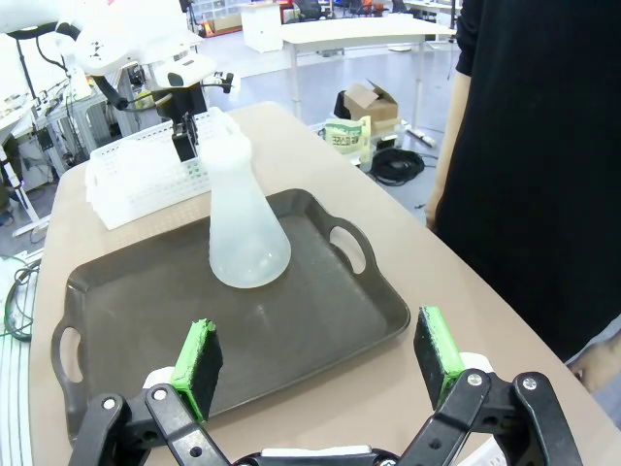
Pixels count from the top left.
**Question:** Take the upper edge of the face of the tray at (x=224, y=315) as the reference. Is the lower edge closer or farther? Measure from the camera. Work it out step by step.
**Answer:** Normal (right, down, forward): (-0.06, -0.74, -0.67)
Result: closer

